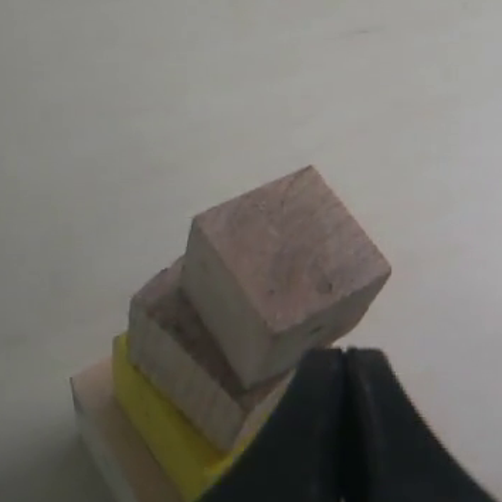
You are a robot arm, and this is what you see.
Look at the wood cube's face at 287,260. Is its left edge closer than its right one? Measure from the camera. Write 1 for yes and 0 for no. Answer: 1
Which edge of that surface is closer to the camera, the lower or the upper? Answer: The lower edge
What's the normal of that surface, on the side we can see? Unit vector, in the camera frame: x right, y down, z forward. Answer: [0.14, -0.48, -0.87]
